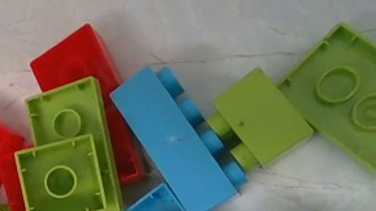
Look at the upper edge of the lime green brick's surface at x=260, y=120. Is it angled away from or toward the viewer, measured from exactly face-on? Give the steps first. Normal (right, down, forward): [-0.16, -0.20, -0.97]
Result: Away from the viewer.
